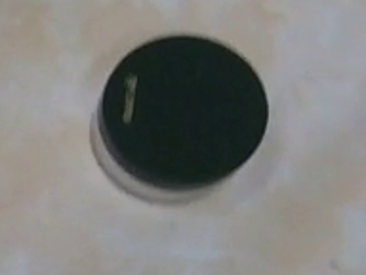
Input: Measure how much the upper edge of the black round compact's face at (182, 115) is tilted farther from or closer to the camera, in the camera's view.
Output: 22° farther
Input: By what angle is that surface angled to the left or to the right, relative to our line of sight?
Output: 14° right
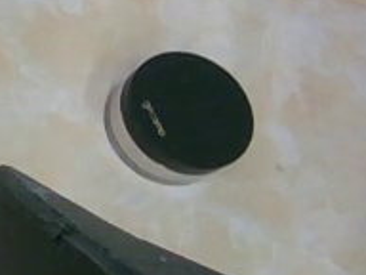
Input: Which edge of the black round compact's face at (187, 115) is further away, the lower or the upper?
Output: upper
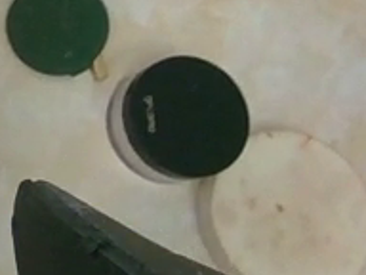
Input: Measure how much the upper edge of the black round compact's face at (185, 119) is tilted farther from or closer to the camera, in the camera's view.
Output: 11° farther
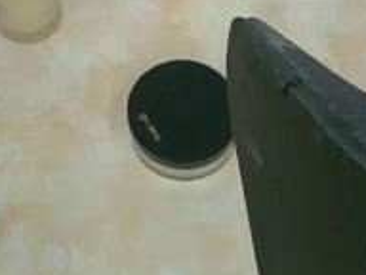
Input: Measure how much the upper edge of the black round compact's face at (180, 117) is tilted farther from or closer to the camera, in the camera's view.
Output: 22° farther
